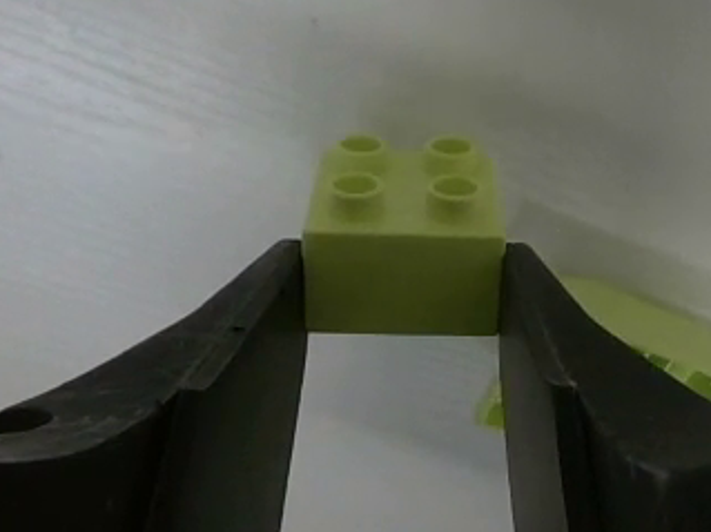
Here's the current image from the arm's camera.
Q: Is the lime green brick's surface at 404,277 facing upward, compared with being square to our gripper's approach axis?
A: yep
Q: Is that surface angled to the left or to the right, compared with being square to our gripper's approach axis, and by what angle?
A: 3 degrees right
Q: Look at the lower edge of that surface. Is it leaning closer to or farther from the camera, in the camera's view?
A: farther
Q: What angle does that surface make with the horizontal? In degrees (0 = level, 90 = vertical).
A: 4 degrees
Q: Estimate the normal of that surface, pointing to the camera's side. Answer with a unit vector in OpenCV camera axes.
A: (-0.04, 0.56, -0.83)
